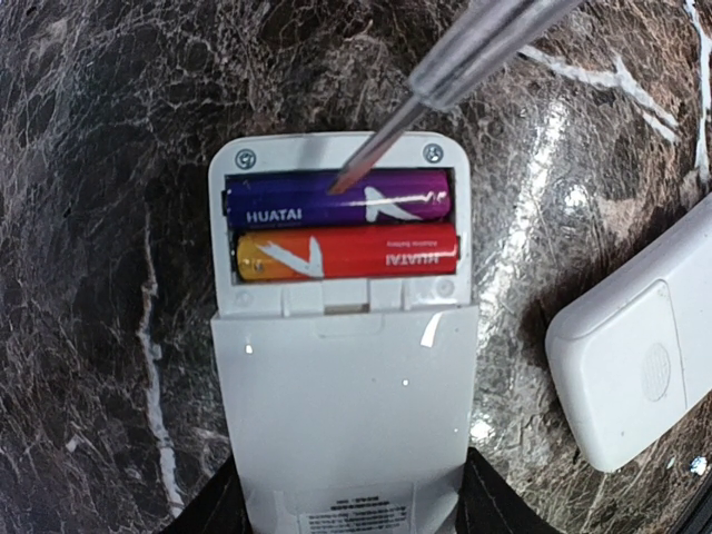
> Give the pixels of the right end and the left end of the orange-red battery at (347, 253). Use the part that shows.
(457, 247) and (236, 260)
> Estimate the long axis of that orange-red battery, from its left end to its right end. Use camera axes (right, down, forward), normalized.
(1.00, -0.06, 0.05)
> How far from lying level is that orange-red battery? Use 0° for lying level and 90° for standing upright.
3°
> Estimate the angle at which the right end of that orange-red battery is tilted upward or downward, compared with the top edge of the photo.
up by 3°
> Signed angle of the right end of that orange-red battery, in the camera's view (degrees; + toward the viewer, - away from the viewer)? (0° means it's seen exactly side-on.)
-2
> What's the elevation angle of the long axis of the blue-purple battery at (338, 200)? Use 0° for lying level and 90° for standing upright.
4°
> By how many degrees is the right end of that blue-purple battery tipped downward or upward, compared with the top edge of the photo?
up by 2°
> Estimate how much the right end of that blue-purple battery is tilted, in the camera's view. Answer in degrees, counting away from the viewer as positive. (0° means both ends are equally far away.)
2
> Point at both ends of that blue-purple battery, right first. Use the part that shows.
(451, 199) and (225, 205)
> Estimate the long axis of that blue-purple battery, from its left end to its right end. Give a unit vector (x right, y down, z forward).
(1.00, -0.03, 0.08)
